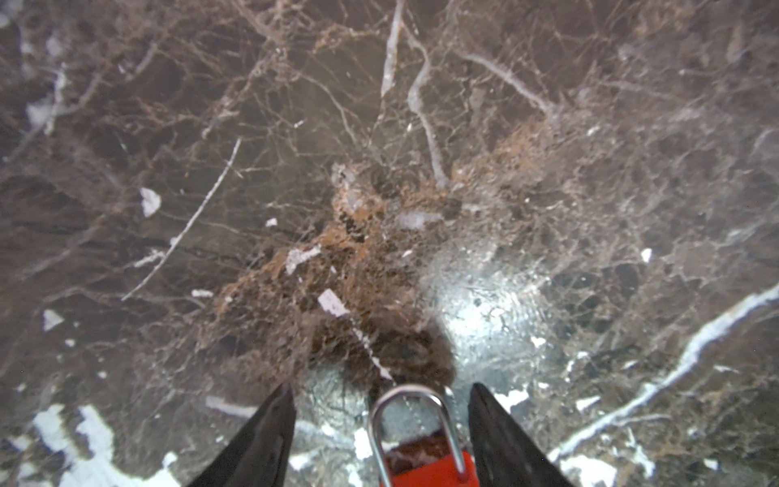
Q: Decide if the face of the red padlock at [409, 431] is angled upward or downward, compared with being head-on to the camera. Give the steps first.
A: Normal (right, down, forward): (0.11, 0.15, -0.98)
Result: Down
